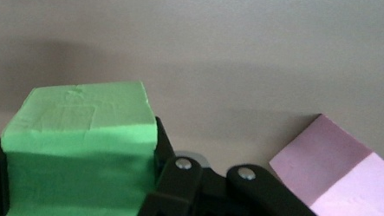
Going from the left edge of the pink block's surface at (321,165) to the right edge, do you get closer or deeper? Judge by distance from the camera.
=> closer
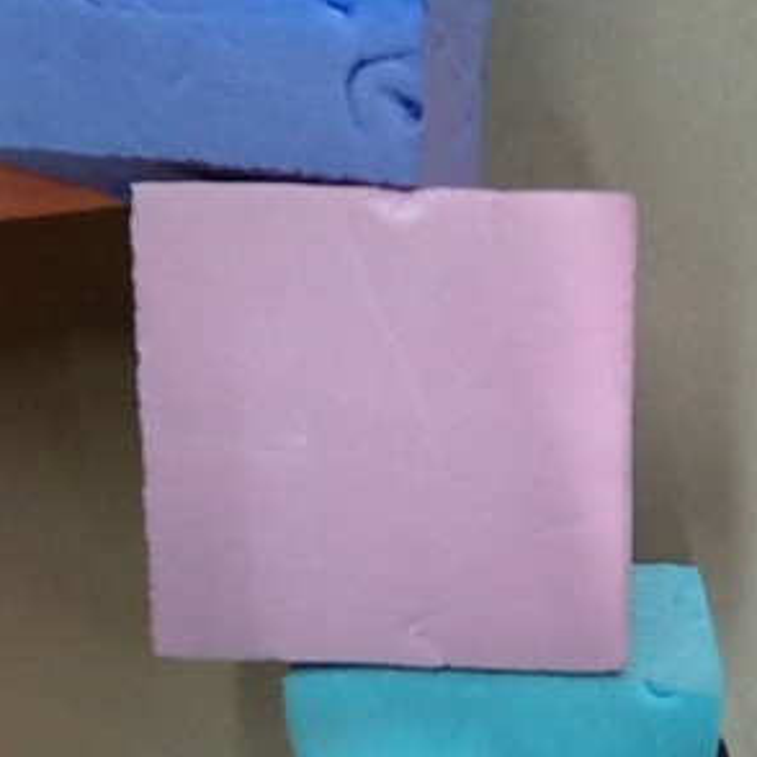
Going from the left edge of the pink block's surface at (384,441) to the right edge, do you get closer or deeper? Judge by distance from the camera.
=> closer
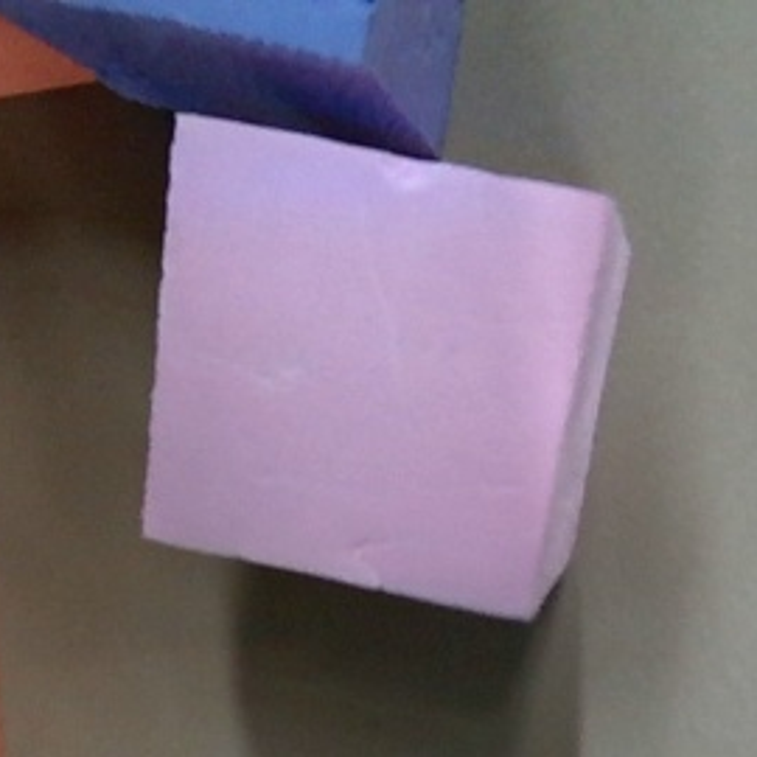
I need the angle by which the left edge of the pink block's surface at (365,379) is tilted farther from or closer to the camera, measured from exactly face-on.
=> farther from the camera by 14 deg
